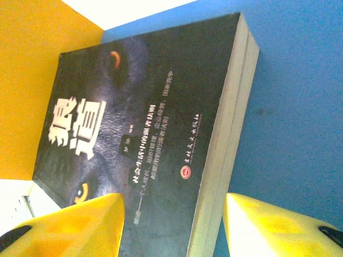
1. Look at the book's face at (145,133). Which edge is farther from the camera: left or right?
the left edge
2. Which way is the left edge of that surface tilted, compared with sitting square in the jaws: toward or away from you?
away from me
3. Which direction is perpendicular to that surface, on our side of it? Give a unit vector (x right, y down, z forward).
x=-0.62, y=-0.19, z=-0.76
